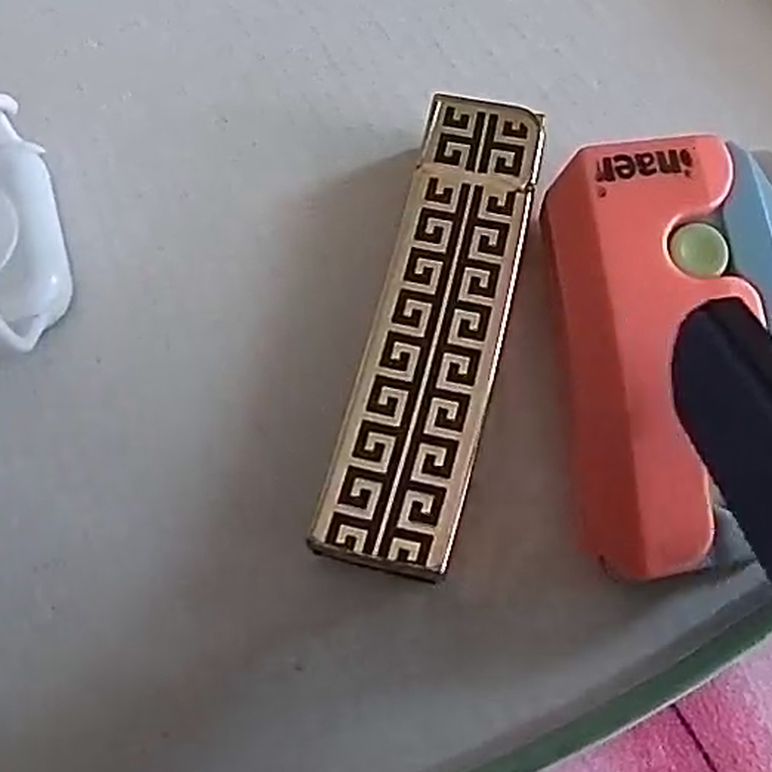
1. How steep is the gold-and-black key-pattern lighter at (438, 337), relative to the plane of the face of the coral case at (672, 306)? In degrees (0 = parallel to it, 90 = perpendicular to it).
1°.
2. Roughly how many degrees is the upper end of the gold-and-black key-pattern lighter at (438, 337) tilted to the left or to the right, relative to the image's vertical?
15° right.
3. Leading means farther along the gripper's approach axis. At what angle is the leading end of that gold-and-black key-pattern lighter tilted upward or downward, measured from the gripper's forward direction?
40° up.
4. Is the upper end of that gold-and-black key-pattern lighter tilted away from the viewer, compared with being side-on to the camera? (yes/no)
Yes.
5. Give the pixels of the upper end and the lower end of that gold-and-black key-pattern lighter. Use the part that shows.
(494, 100) and (372, 570)
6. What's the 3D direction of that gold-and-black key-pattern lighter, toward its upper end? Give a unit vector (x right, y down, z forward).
x=0.25, y=-0.93, z=0.25
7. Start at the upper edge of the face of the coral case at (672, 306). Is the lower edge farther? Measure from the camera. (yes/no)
No.
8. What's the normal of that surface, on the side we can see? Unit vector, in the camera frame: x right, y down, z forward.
x=0.06, y=-0.26, z=-0.96
